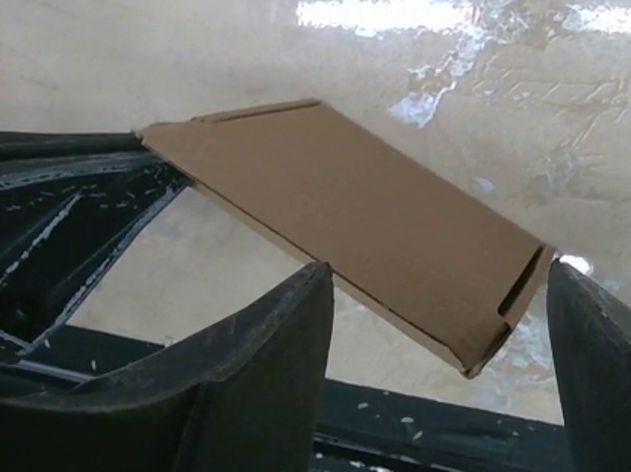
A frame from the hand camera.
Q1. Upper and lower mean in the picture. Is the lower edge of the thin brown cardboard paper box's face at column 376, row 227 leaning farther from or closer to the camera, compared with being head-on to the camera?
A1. closer

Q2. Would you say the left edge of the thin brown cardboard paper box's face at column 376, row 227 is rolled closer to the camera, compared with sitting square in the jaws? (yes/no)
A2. yes

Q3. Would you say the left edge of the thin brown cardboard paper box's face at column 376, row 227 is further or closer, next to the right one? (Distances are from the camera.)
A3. closer

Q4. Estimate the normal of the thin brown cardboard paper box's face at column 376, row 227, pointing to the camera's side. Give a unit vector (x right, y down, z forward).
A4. [0.32, -0.77, -0.55]

